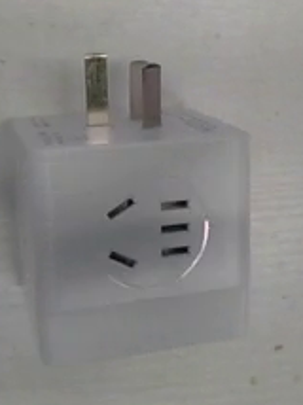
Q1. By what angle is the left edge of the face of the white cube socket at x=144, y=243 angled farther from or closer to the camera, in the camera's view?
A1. Closer to the camera by 15°.

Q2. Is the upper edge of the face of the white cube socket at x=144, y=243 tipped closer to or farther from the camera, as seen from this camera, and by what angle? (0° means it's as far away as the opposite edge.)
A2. Closer to the camera by 17°.

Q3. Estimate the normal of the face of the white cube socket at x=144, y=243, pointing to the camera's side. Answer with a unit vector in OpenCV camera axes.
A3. (0.25, 0.23, -0.94)

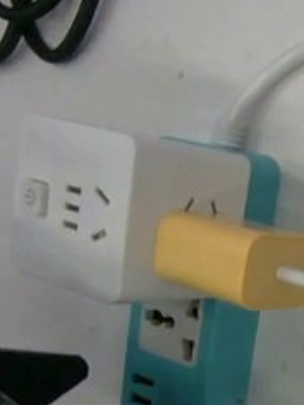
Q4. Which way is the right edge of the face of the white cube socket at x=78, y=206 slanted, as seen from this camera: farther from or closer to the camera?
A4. Closer to the camera.

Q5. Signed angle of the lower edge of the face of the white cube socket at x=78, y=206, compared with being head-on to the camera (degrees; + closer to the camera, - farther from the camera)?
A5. 2

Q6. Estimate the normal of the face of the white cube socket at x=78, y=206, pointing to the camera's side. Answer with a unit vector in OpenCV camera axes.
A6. (-0.69, -0.04, -0.72)

